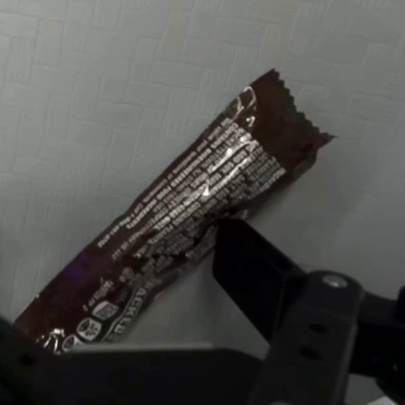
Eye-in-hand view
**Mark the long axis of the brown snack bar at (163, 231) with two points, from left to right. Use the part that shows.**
(38, 352) and (305, 93)

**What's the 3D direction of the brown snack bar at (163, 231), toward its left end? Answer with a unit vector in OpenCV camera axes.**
(-0.69, 0.72, -0.01)

